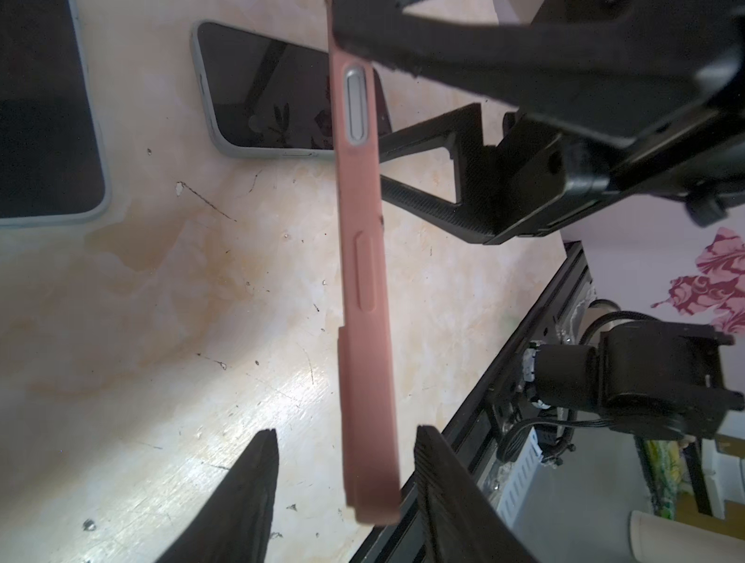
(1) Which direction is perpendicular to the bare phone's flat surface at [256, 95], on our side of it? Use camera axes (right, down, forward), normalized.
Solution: [0.68, -0.14, -0.72]
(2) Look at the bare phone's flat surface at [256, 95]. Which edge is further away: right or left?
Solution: the right edge
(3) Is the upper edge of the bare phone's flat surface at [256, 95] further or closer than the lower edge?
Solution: further
